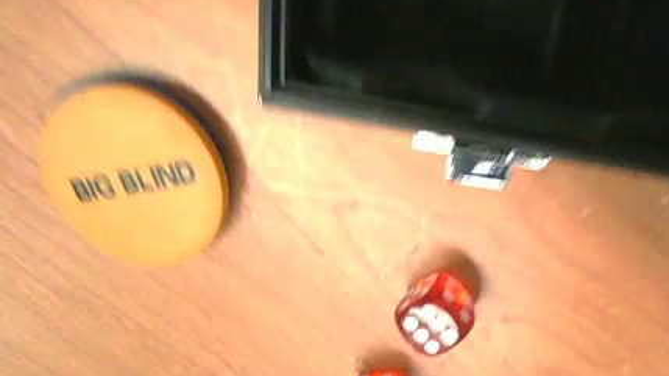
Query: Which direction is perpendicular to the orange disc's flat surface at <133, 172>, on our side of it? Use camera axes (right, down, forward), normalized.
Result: x=-0.30, y=0.32, z=-0.90
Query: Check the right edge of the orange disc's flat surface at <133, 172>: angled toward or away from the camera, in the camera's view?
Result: Toward
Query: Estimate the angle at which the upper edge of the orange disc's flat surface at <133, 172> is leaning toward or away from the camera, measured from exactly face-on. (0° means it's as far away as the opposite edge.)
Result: 21 degrees toward
